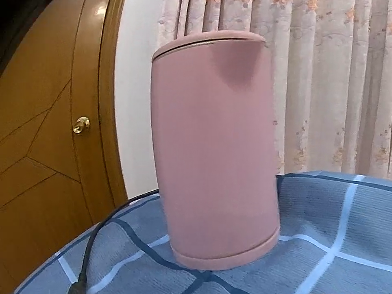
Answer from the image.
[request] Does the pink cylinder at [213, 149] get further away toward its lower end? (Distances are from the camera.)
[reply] yes
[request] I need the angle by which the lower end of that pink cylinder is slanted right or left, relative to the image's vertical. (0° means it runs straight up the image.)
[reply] 4 degrees right
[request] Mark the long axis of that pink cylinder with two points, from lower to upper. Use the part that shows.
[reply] [230, 267] and [213, 31]
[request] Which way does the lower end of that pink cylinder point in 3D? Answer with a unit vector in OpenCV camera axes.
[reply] (0.14, 0.98, 0.14)
